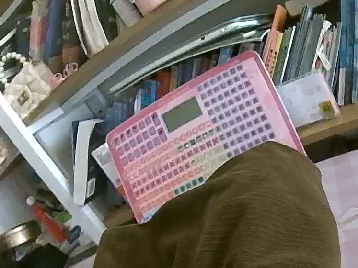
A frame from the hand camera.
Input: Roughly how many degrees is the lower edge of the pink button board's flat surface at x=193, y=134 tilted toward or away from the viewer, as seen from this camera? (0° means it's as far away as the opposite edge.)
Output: 6° toward the viewer.
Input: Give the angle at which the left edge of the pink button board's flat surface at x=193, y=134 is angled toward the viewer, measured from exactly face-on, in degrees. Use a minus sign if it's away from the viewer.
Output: -25
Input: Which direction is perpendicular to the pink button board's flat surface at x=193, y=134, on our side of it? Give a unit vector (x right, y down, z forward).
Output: x=-0.45, y=-0.10, z=-0.89
